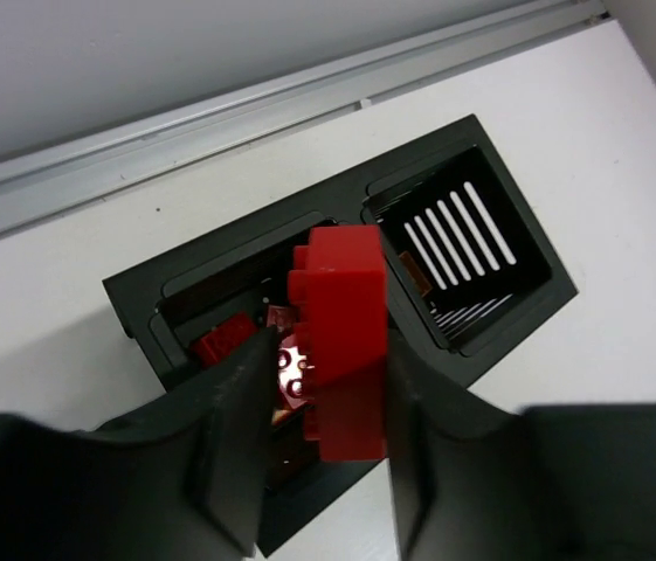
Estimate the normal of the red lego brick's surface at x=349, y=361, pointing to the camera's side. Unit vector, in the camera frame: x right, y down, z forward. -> [-0.04, 0.40, -0.92]
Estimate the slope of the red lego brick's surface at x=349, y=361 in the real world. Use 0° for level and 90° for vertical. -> 44°.
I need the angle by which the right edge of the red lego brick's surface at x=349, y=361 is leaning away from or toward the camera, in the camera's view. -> 0°.
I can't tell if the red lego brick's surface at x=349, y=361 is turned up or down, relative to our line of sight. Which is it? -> Down.
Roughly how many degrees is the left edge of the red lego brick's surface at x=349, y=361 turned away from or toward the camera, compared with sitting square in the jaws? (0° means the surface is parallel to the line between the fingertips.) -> 0°.
